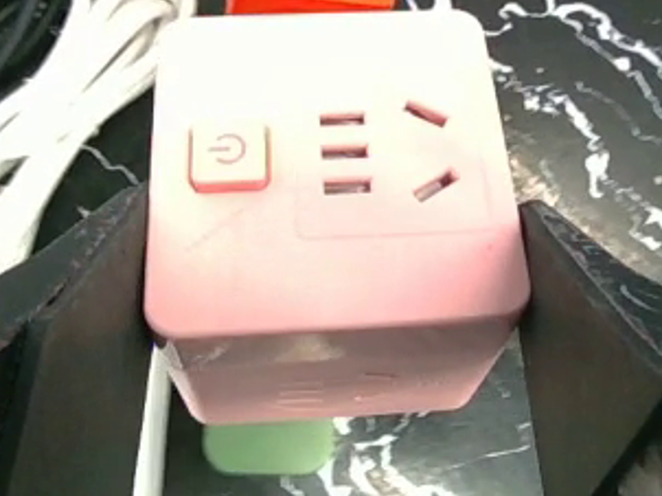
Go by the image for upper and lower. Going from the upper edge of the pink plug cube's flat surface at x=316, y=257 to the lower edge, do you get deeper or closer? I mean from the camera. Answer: Closer
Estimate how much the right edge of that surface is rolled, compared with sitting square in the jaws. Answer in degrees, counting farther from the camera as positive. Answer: 2
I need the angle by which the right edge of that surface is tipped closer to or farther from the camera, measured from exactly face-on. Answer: 0°
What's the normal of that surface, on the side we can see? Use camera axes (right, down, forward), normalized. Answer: x=0.02, y=-0.38, z=-0.92
